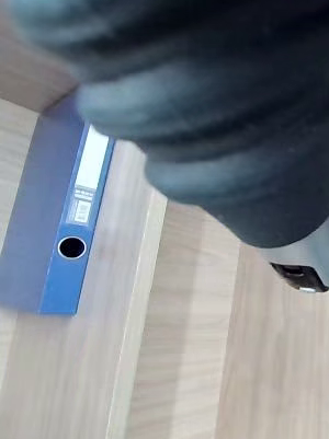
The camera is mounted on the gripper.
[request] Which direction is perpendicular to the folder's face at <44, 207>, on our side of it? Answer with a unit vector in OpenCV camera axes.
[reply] (-0.83, -0.19, -0.53)
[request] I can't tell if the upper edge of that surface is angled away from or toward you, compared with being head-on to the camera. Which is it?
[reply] Away
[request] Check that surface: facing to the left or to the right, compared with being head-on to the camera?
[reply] Left
